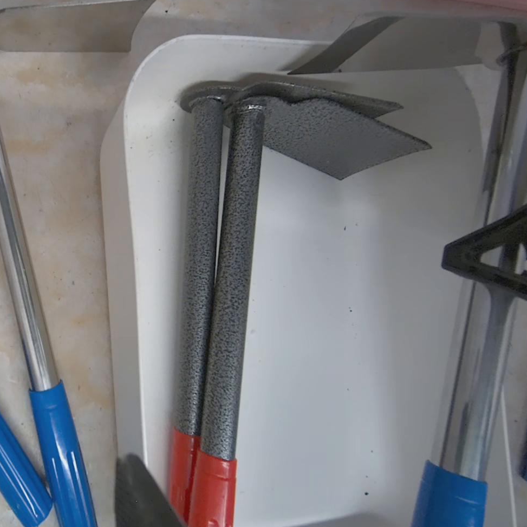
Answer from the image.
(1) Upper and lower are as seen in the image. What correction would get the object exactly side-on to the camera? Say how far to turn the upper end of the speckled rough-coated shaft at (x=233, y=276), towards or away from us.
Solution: turn it towards us by 7°
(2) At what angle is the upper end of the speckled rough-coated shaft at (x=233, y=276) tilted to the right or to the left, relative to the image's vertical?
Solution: right by 5°
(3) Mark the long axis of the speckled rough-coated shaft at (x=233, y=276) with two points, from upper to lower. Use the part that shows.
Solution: (x=250, y=98) and (x=215, y=457)
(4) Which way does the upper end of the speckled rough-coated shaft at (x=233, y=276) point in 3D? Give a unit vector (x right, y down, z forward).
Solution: (0.09, -0.99, 0.14)
